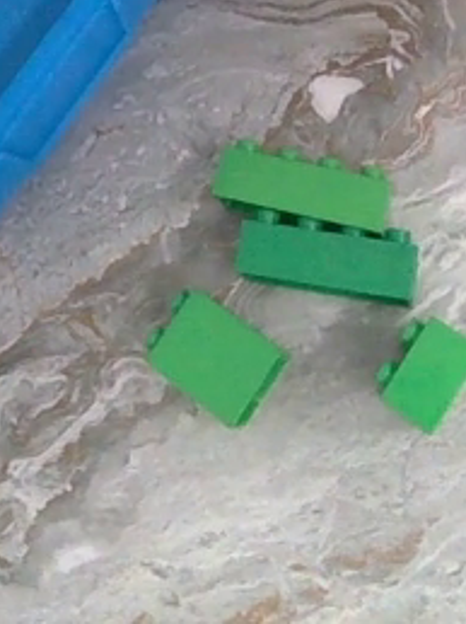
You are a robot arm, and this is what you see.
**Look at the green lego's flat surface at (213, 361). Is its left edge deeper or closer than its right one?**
deeper

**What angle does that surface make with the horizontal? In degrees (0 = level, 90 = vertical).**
1°

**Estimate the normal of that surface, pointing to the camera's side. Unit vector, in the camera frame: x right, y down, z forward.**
(-0.16, -0.06, -0.98)

